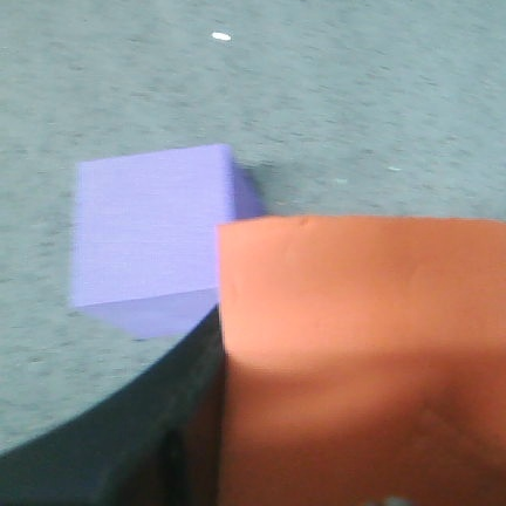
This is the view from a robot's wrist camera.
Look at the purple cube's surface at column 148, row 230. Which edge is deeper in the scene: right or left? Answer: the left edge
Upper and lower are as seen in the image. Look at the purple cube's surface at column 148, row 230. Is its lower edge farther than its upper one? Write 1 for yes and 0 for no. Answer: 0
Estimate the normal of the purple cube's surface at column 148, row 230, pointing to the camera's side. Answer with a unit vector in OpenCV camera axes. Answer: x=-0.26, y=-0.32, z=-0.91
